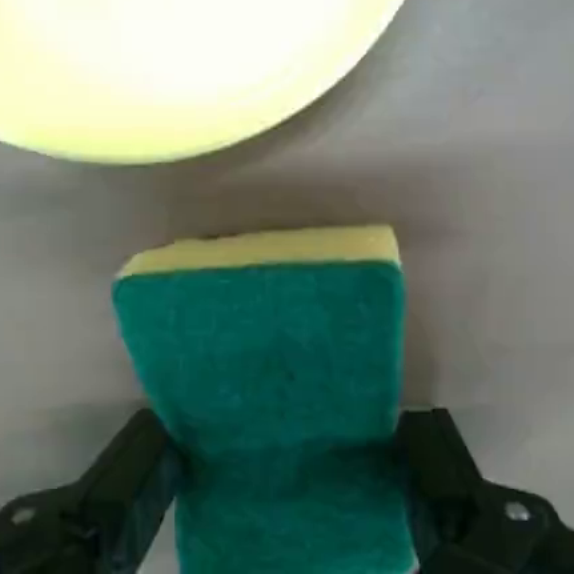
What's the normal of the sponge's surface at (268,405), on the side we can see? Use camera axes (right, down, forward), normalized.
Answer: (-0.07, 0.37, -0.93)
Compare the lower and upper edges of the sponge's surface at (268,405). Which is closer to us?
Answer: The upper edge.
